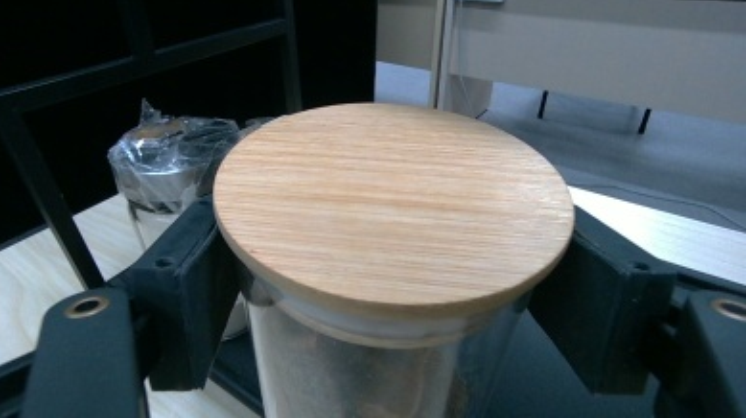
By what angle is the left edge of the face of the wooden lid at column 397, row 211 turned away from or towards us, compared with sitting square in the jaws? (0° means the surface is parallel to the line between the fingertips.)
0 degrees
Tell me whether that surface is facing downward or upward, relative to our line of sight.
Upward
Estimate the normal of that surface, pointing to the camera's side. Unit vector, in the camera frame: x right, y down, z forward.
x=0.06, y=-0.80, z=-0.60
